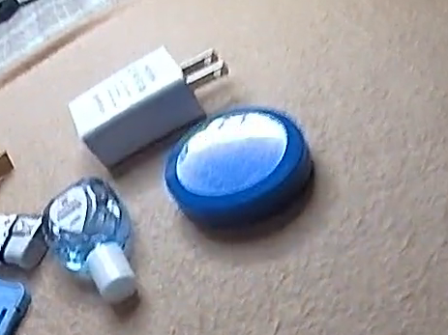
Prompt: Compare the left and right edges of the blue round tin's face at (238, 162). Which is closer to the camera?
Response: Right

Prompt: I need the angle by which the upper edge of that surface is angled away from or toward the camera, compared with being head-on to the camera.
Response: Away by 43°

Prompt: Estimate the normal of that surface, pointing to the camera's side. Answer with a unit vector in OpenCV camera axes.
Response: x=-0.35, y=-0.63, z=-0.69

